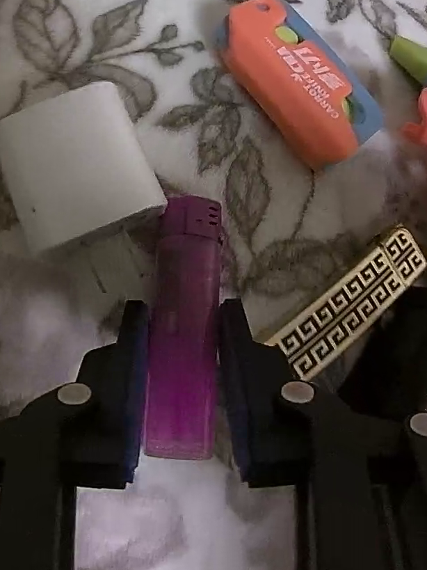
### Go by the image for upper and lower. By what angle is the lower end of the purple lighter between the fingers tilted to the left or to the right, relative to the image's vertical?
left by 4 degrees

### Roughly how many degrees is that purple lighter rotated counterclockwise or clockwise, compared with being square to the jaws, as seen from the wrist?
CW by 5 degrees

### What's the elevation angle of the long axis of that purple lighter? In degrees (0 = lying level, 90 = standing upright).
8 degrees

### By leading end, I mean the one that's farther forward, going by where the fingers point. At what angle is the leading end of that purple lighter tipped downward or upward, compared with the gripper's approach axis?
up by 50 degrees

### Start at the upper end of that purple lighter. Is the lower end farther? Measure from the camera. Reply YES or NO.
NO

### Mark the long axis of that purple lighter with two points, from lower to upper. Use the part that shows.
(175, 458) and (193, 196)

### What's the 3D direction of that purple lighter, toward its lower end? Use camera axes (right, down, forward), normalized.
x=-0.04, y=0.97, z=-0.24

